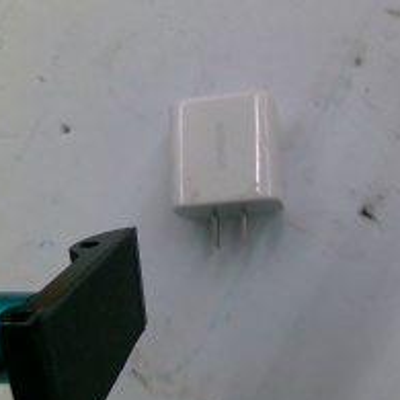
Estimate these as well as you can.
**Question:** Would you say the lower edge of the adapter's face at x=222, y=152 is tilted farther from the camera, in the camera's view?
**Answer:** no

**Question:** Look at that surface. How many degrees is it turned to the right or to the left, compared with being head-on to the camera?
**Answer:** 11° left

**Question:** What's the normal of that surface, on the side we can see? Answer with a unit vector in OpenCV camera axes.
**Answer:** [-0.22, -0.32, -0.92]

